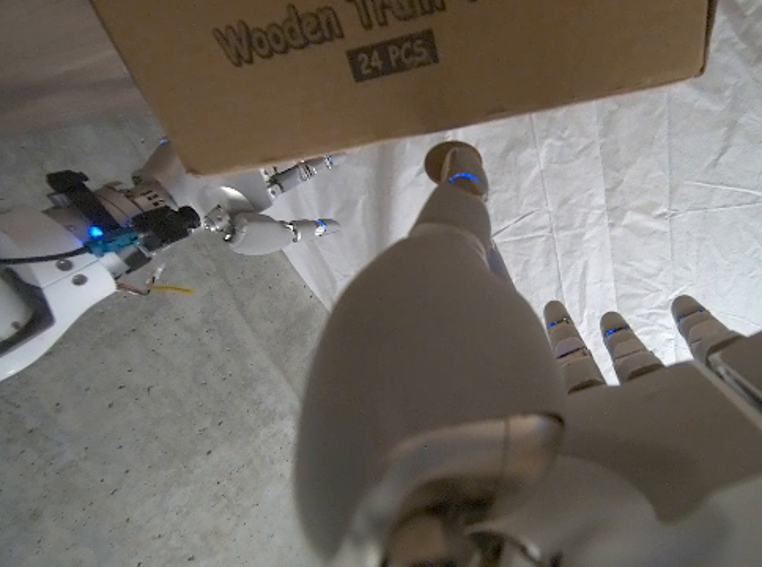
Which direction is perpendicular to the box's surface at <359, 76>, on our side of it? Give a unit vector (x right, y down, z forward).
x=-0.37, y=0.49, z=-0.79
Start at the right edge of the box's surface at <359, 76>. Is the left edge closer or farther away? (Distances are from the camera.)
Farther away
